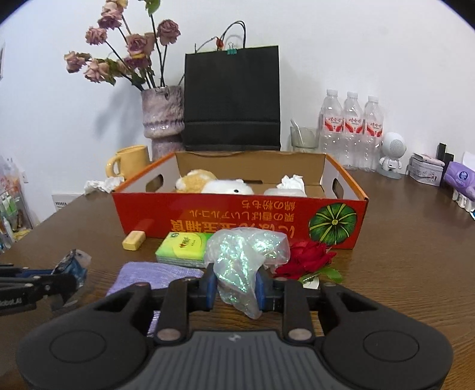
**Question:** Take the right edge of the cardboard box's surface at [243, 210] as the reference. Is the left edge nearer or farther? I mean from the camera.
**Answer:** Farther

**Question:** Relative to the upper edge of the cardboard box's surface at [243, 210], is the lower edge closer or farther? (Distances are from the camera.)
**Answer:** Farther

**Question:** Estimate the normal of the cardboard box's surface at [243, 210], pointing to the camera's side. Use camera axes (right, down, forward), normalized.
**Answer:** (-0.14, 0.44, -0.89)

